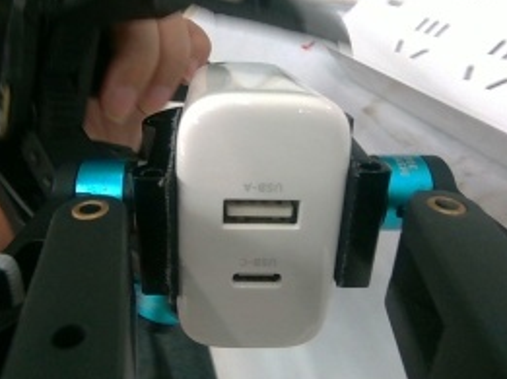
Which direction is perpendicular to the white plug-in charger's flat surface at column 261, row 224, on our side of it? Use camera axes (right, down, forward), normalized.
x=0.10, y=0.35, z=-0.93
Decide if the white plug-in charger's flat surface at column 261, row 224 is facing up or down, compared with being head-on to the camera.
down
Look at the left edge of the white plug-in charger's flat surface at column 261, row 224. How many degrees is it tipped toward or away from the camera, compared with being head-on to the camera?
7° toward the camera
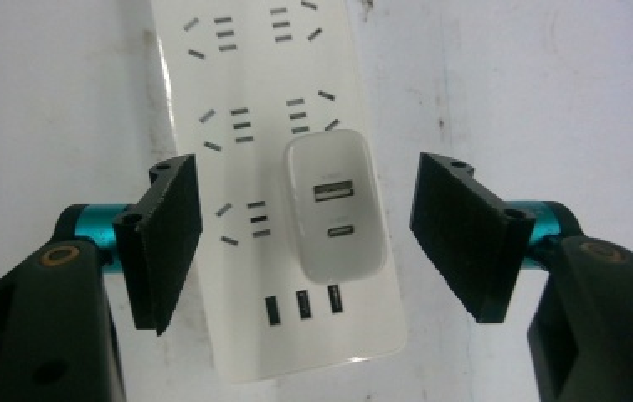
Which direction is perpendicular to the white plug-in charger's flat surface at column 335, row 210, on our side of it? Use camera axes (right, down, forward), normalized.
x=0.12, y=-0.04, z=-0.99
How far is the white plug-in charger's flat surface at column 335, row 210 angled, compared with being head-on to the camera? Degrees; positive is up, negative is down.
1
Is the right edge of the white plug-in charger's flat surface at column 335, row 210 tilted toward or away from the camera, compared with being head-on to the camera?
away from the camera
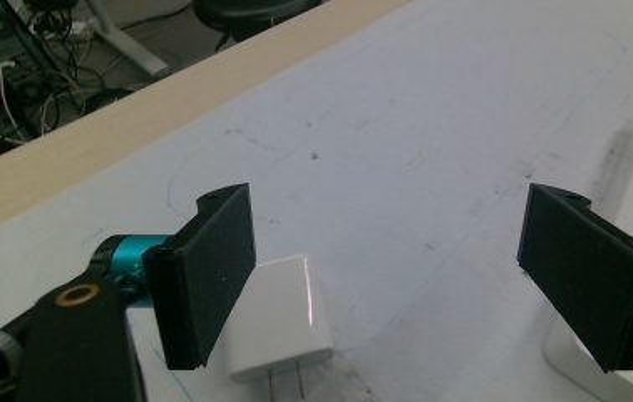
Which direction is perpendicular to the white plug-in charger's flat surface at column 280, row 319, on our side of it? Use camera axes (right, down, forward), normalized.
x=-0.04, y=-0.62, z=-0.79
